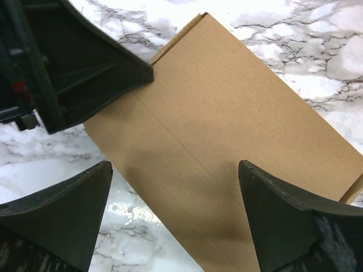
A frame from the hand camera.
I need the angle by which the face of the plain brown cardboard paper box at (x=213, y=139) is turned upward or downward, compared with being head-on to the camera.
9 degrees up.
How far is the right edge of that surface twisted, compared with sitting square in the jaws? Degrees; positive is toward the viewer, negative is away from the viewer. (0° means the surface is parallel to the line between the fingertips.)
5
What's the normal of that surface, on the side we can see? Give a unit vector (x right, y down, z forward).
(-0.09, -0.17, -0.98)
